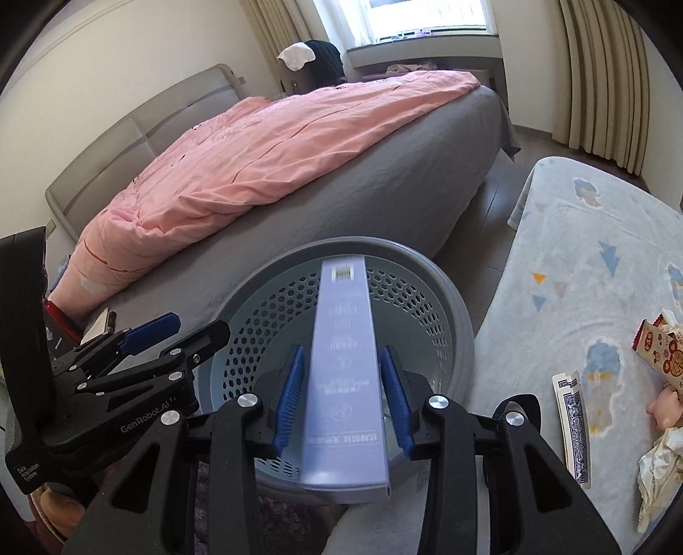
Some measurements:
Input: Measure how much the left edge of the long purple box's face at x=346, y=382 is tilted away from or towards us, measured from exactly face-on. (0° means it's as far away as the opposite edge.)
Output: 4 degrees towards us
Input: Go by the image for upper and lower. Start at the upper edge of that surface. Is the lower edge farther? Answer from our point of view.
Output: no
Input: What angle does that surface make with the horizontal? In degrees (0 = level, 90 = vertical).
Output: 23 degrees
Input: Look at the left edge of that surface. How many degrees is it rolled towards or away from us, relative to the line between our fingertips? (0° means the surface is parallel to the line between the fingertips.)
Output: 2 degrees towards us
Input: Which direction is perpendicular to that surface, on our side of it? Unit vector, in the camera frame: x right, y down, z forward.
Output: [0.04, -0.83, -0.55]
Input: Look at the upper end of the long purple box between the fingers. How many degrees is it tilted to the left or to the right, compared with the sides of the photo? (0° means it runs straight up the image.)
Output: 2 degrees to the left
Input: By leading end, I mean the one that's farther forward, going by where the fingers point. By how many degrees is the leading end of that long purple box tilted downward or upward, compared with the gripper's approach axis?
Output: 20 degrees upward
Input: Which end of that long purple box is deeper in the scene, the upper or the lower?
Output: the upper end
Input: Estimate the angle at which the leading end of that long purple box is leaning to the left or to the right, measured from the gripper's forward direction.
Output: 2 degrees to the left
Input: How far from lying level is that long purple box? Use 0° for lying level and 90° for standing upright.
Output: 15 degrees
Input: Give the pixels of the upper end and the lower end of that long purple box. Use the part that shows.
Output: x=340, y=256 and x=349, y=503
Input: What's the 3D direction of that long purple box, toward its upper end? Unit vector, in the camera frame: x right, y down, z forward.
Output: [-0.02, -0.55, 0.84]
